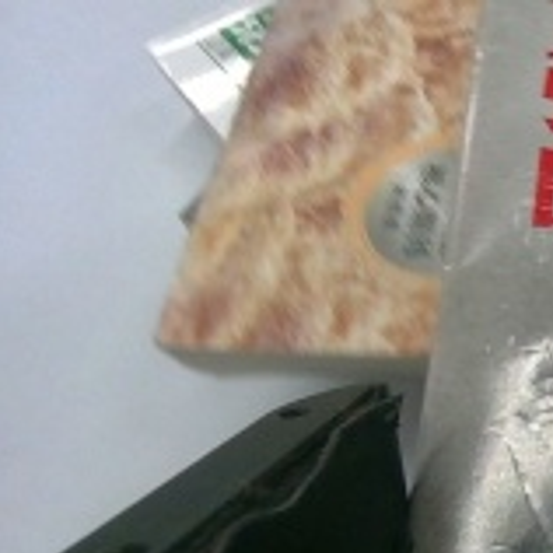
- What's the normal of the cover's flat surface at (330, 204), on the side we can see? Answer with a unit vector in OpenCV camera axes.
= (-0.38, -0.55, -0.74)
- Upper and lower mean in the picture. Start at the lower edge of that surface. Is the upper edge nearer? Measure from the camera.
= no
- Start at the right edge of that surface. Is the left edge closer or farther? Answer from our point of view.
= farther
